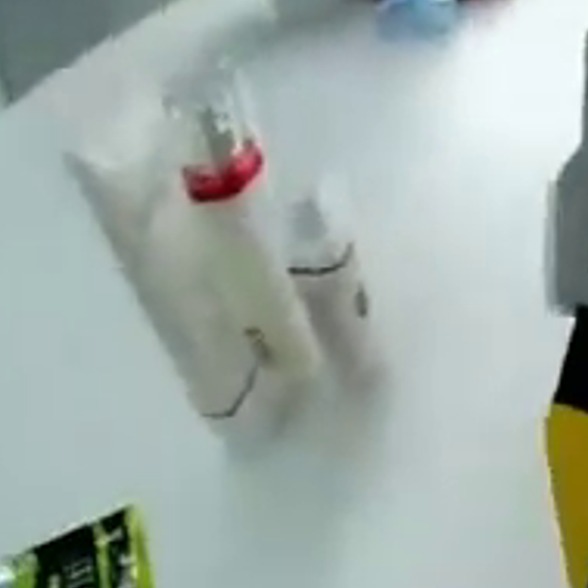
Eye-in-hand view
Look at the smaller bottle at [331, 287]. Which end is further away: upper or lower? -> the lower end
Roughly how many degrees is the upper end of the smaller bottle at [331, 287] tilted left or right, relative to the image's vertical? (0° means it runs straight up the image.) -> left by 18°
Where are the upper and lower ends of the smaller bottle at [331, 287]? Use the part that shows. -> [302, 193] and [364, 380]
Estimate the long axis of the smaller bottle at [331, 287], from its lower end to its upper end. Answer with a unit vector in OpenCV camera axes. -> (-0.31, -0.79, -0.53)
